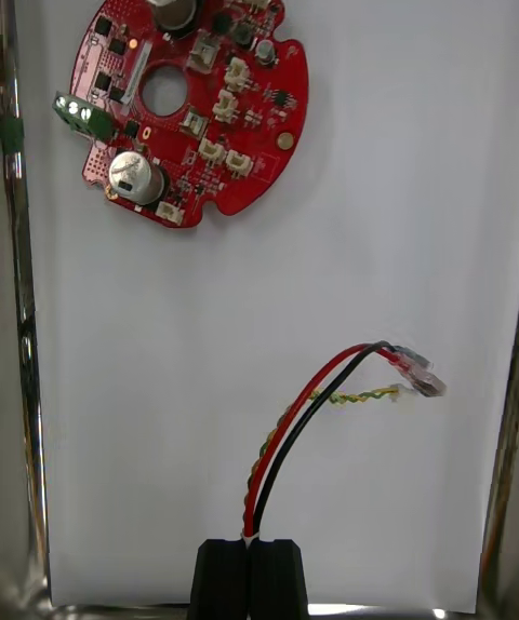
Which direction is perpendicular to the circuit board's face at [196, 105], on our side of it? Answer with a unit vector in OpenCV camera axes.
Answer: x=-0.11, y=0.07, z=-0.99
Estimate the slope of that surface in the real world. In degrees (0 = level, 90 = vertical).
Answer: 10°
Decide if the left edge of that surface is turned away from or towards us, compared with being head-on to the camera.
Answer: away from us
